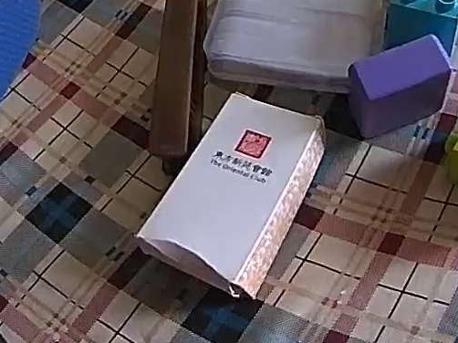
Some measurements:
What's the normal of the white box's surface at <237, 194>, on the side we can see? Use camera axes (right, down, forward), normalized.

(-0.15, -0.41, -0.90)

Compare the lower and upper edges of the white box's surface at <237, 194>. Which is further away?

The upper edge.

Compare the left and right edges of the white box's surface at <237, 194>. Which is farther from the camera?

The left edge.

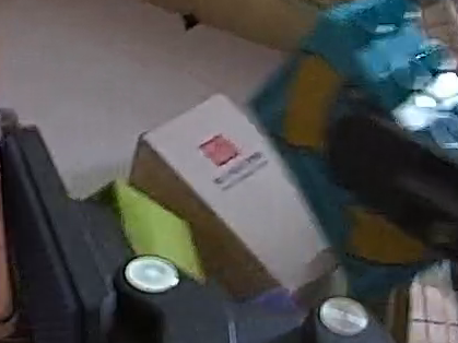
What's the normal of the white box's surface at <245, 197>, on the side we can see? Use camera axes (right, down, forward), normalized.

(0.33, -0.62, -0.71)

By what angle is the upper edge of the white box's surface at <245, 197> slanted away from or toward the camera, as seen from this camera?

Away from the camera by 40°.

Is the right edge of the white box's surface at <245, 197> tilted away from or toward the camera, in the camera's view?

Away from the camera.

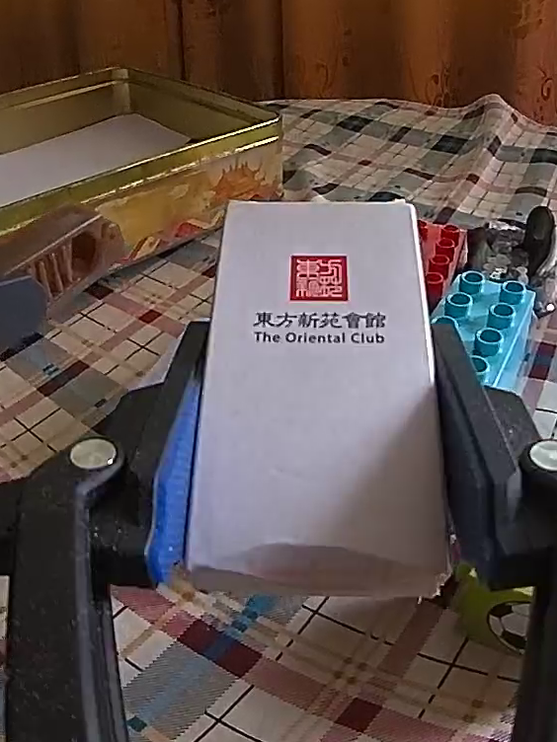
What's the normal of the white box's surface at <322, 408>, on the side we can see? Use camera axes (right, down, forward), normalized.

(-0.03, -0.48, -0.87)

